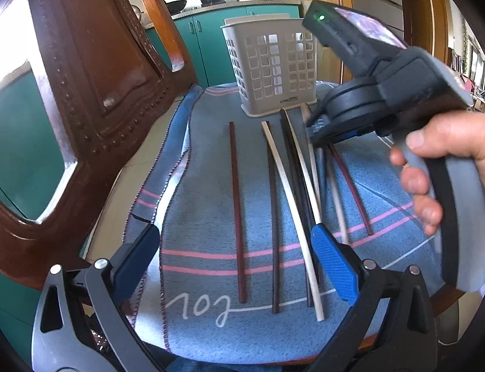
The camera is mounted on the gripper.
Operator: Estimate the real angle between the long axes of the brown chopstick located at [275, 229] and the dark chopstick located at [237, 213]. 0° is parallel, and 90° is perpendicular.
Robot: 8 deg
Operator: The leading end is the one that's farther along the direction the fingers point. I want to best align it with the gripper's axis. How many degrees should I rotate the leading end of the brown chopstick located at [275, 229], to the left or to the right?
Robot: turn it 6 deg to the left
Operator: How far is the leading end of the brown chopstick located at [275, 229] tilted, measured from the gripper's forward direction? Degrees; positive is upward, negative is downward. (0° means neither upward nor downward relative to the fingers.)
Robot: 29
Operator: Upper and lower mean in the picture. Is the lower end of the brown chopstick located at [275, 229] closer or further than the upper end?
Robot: closer
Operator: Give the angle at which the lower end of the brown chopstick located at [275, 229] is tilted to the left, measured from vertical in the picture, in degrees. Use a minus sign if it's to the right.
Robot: -2
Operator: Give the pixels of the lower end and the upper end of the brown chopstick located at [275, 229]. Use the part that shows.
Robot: [275, 313] and [269, 144]
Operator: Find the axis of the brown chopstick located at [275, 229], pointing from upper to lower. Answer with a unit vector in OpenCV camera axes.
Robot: (-0.06, 0.75, -0.66)
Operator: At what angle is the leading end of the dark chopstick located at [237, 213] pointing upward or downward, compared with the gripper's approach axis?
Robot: 29 deg upward
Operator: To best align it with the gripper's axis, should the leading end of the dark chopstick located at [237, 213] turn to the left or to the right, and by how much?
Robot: turn it 3 deg to the right
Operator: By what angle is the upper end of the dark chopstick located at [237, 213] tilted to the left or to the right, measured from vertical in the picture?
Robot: 4 deg to the left
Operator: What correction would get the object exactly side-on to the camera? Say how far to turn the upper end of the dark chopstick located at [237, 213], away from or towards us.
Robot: turn it 44 deg towards us
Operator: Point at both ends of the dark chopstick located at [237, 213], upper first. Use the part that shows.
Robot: [231, 121] and [243, 303]
